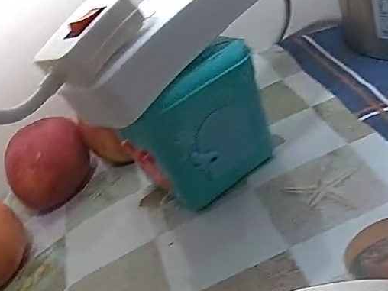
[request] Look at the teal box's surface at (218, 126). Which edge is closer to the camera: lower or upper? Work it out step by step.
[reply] Normal (right, down, forward): [0.54, 0.31, -0.78]
Result: upper
